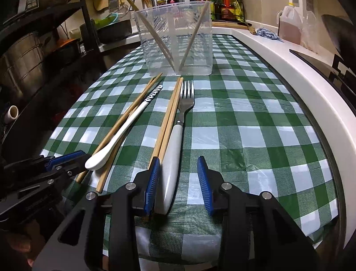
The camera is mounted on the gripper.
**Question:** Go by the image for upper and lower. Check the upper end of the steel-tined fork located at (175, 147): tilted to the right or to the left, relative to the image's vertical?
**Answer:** To the right

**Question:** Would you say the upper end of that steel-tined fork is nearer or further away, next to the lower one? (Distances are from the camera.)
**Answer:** Further away

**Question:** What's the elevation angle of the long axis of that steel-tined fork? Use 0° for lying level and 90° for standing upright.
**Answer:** 3 deg

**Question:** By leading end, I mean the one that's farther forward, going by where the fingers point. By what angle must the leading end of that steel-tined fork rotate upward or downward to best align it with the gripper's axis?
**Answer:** Turn it downward by 31 deg

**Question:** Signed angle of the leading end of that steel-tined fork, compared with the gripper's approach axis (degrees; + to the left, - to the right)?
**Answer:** -11

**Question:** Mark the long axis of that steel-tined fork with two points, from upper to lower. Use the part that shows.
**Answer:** (189, 81) and (160, 213)

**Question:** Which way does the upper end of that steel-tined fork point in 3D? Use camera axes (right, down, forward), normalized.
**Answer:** x=0.16, y=-0.74, z=0.65

